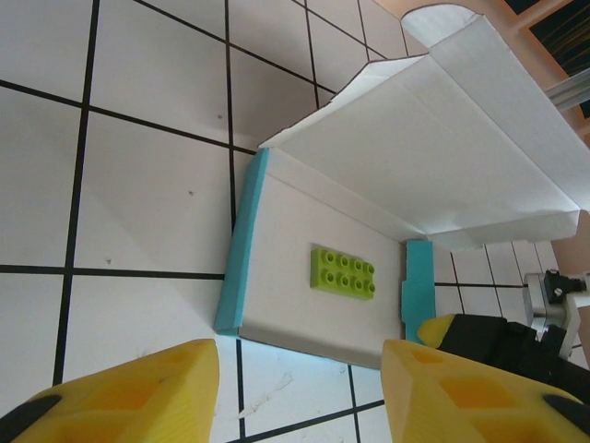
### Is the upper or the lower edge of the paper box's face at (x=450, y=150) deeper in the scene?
lower

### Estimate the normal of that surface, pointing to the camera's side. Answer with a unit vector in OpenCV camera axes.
x=-0.22, y=0.92, z=-0.32

